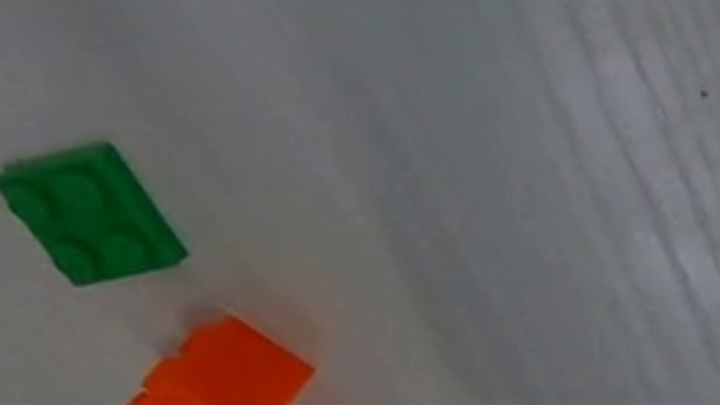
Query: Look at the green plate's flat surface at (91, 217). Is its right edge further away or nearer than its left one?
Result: Nearer.
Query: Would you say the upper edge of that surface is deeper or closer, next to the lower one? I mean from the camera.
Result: Closer.
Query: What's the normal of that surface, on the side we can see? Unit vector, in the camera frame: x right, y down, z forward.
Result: [-0.34, 0.42, -0.84]
